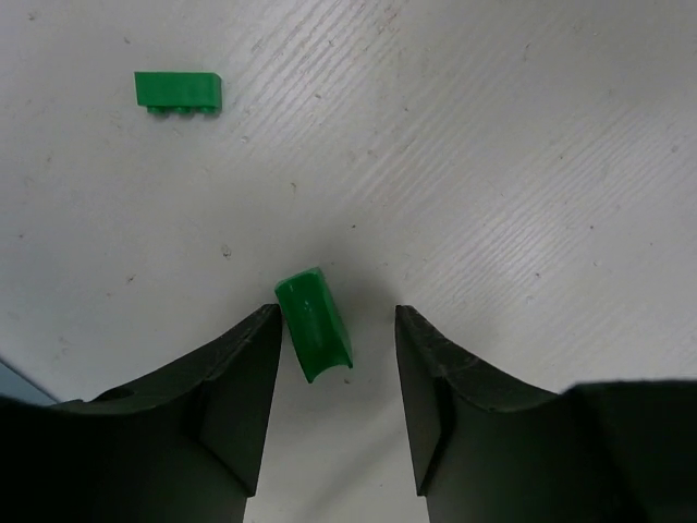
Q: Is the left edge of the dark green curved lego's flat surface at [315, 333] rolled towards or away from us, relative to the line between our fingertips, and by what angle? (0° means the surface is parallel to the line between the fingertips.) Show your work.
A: Normal (right, down, forward): x=0.05, y=0.11, z=-0.99
Line between the fingertips: x=1.00, y=-0.01, z=-0.01
Result: Towards by 4°.
